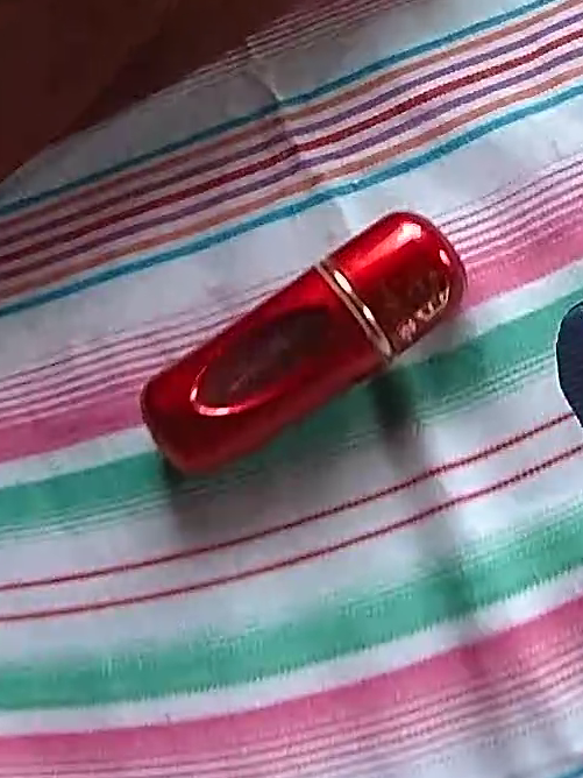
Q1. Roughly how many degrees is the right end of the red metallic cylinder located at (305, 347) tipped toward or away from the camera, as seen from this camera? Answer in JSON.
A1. {"direction": "toward", "degrees": 1}

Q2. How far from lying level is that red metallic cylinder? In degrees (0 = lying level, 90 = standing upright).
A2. 2 degrees

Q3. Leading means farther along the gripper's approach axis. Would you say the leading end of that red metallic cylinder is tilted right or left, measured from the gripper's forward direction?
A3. right

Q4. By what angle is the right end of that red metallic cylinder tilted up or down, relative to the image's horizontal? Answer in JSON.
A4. {"direction": "up", "degrees": 36}

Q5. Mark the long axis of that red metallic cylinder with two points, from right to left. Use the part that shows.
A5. (447, 239) and (157, 446)

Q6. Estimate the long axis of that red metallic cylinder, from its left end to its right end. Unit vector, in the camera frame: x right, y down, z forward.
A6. (0.81, -0.58, -0.07)

